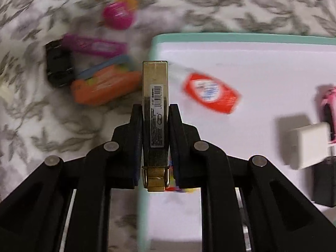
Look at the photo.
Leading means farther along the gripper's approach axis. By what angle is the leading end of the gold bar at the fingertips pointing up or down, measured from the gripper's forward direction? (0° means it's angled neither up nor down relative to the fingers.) 61 degrees up
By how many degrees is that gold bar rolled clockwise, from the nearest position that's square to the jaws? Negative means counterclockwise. -1
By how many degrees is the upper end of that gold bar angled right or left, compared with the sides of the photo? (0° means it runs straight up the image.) 0 degrees
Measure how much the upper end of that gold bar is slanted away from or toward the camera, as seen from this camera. 6 degrees toward the camera
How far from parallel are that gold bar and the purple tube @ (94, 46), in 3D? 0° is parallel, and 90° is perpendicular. 82 degrees
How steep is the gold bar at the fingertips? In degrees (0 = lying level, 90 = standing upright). 9 degrees
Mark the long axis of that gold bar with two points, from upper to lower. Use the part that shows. (155, 61) and (155, 191)
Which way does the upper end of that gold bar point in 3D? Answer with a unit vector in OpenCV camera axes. x=-0.01, y=-1.00, z=-0.09
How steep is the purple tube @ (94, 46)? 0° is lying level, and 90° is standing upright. 13 degrees
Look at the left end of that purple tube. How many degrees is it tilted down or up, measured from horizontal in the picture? 9 degrees up
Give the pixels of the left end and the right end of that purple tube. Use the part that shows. (61, 41) and (126, 51)
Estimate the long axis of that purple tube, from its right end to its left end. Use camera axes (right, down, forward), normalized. x=-0.98, y=-0.12, z=-0.16
